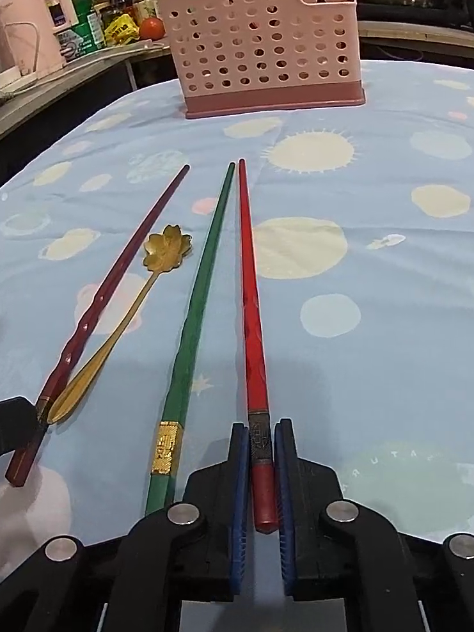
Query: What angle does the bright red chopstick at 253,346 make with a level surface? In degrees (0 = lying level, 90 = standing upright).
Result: 2 deg
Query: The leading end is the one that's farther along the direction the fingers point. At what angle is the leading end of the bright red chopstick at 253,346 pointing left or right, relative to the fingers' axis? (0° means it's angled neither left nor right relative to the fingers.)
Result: 5 deg left
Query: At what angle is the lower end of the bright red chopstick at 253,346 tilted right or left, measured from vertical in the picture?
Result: 4 deg right
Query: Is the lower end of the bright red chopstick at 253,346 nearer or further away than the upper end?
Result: Nearer
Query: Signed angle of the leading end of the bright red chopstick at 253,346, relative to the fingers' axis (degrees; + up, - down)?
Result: 33
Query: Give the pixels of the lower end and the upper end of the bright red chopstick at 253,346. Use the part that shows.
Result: 267,533 and 241,159
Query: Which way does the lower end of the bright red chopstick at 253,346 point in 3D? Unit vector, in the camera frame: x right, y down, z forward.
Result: x=0.02, y=0.71, z=-0.71
